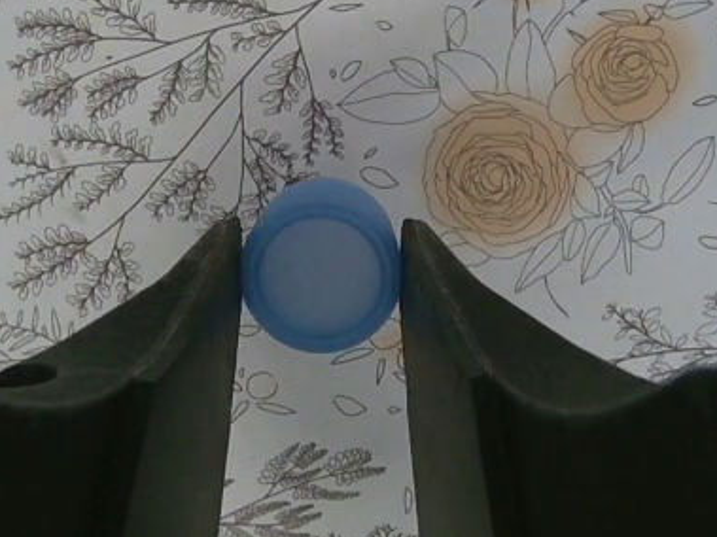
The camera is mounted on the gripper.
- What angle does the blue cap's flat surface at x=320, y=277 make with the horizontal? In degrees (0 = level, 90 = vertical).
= 11 deg
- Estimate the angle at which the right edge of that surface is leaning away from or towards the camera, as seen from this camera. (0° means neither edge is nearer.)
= 3 deg away
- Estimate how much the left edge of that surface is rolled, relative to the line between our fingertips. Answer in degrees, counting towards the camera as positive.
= 4
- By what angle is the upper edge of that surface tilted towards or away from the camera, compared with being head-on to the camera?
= 6 deg towards
